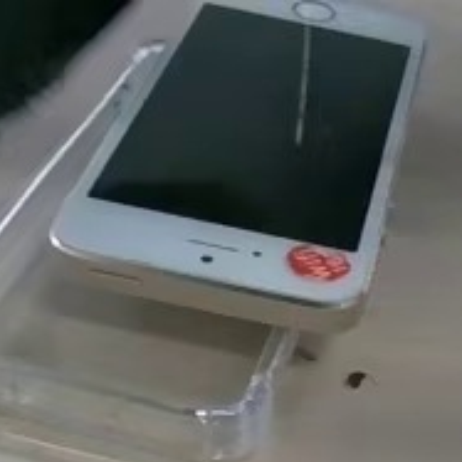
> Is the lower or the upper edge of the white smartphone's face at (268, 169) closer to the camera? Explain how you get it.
Normal (right, down, forward): (0.05, -0.85, -0.53)
Result: The lower edge
